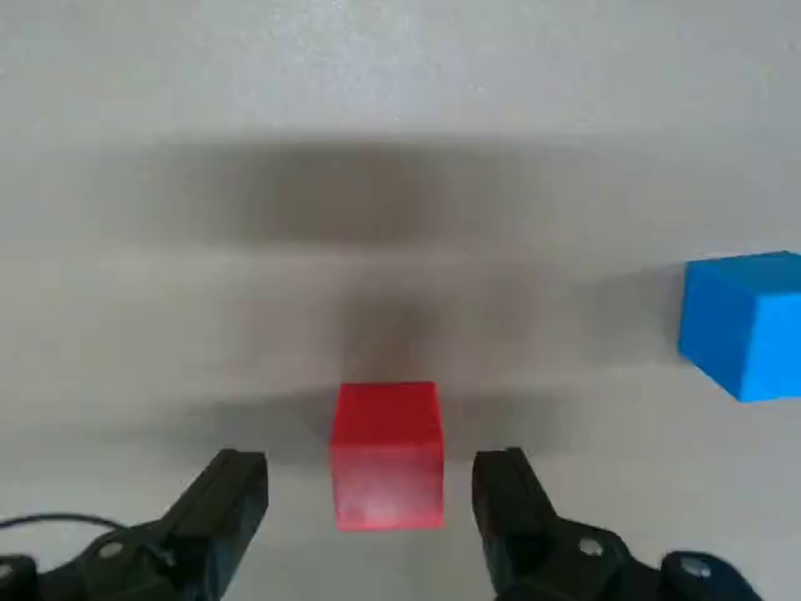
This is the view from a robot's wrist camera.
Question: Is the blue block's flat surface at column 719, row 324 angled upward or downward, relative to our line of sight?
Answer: downward

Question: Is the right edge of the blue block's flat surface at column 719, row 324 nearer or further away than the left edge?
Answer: nearer

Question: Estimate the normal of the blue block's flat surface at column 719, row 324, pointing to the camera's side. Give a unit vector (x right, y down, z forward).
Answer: x=-1.00, y=0.08, z=-0.03

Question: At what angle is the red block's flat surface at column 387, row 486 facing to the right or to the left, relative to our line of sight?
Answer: 0 degrees

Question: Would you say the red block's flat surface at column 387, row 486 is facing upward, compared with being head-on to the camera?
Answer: no

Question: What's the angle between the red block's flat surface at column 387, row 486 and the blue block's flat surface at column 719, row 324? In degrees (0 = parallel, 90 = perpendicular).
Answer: 88 degrees

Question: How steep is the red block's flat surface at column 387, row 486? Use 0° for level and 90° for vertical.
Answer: 3 degrees

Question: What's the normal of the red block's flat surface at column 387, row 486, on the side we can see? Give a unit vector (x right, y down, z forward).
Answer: x=0.02, y=0.31, z=-0.95

